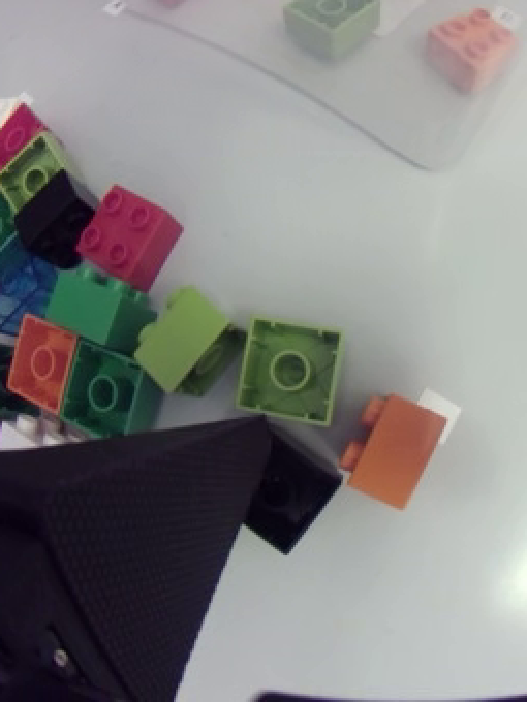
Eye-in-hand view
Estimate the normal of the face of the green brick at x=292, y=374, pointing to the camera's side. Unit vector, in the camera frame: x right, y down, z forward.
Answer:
x=-0.30, y=-0.19, z=-0.93
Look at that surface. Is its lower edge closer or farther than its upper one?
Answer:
closer
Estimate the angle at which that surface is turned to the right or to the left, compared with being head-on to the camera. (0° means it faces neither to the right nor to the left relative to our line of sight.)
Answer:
14 degrees to the left
